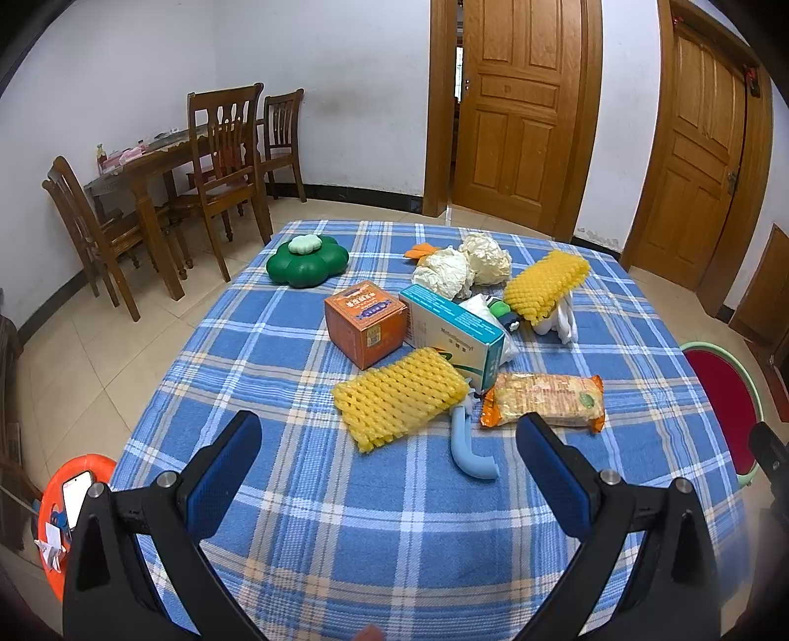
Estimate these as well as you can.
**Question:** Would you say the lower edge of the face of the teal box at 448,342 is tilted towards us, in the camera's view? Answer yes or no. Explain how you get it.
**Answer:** Normal (right, down, forward): [-0.78, 0.40, -0.49]
Result: No.

